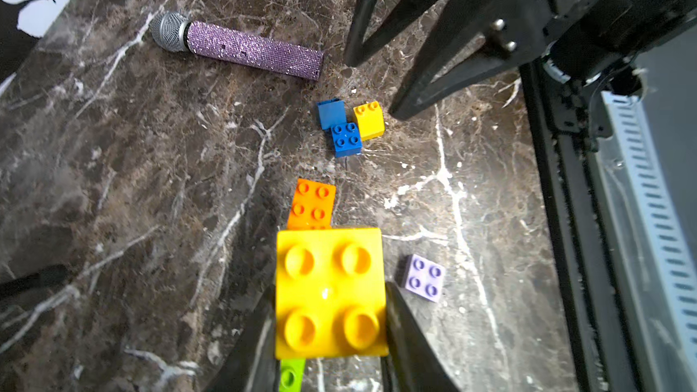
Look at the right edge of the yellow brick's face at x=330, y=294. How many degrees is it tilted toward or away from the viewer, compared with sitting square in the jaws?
away from the viewer by 1°

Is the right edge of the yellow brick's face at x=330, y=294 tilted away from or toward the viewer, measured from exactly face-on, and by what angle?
away from the viewer by 2°

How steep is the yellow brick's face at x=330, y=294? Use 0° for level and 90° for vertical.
10°

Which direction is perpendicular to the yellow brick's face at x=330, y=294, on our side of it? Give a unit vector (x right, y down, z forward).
(0.10, -0.08, -0.99)

